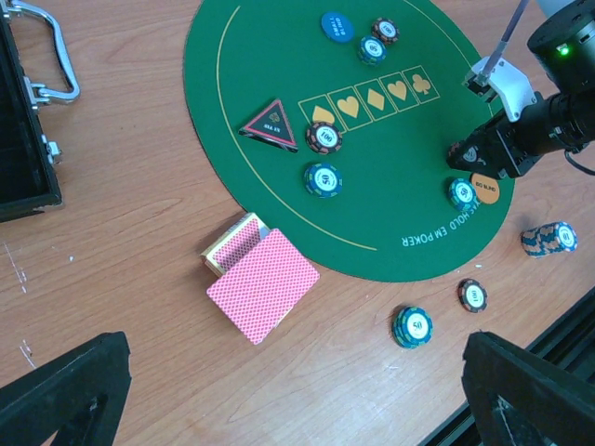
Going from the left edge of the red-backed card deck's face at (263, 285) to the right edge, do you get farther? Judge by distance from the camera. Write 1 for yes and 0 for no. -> 1
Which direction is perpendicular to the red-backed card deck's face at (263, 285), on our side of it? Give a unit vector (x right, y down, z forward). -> [0.35, -0.28, -0.89]
